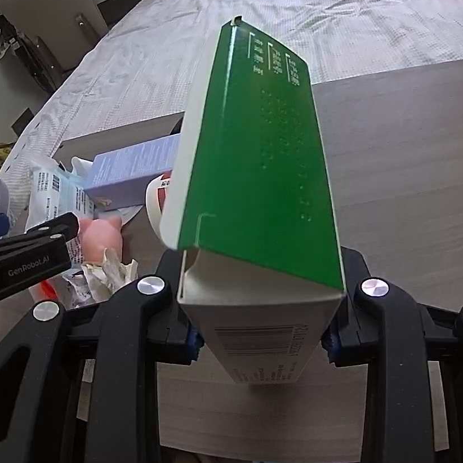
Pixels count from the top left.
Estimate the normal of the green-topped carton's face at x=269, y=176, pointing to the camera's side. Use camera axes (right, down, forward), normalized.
x=0.38, y=-0.37, z=-0.85
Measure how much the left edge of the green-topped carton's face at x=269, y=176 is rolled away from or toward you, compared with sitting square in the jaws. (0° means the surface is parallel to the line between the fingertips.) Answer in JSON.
{"direction": "toward", "degrees": 26}
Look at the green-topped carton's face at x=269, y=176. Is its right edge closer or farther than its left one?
Farther
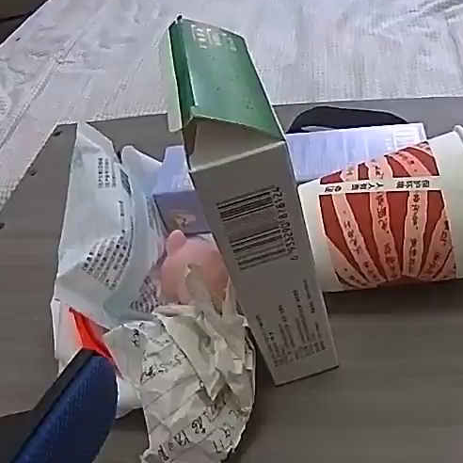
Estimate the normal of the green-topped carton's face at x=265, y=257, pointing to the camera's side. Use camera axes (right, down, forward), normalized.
x=0.18, y=0.64, z=-0.74
